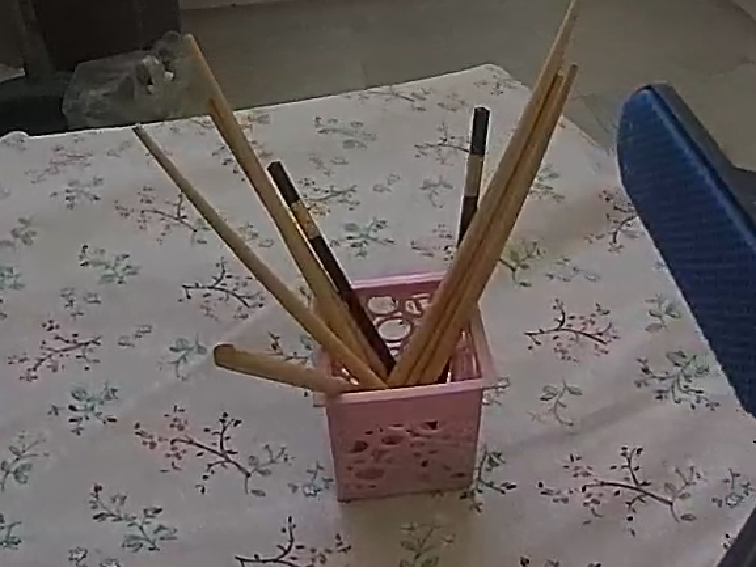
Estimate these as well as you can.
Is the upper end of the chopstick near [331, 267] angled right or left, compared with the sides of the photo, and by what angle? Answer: left by 30 deg
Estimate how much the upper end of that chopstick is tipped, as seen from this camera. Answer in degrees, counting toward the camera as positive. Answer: 11
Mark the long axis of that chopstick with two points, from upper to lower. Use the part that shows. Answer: [272, 161] and [392, 371]
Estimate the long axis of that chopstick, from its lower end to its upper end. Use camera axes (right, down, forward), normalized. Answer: x=-0.47, y=-0.85, z=-0.23
